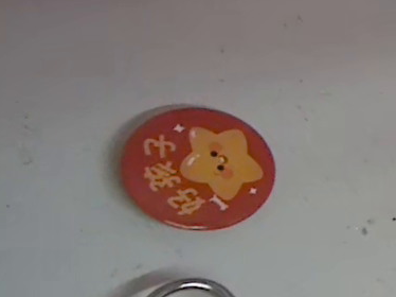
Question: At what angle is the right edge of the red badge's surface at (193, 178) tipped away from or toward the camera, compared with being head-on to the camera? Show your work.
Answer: Normal (right, down, forward): (0.43, -0.44, -0.79)
Result: away from the camera by 28°

